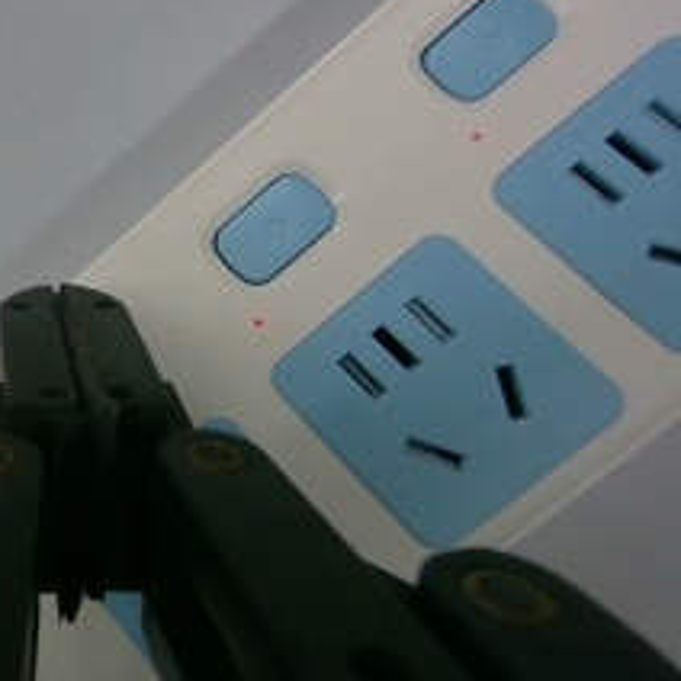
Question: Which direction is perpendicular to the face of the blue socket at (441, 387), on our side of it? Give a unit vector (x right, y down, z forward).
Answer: x=0.19, y=-0.07, z=-0.98

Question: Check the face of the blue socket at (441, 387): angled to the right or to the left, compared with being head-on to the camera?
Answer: To the right.

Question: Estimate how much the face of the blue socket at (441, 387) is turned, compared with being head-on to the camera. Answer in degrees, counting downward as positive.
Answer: -1

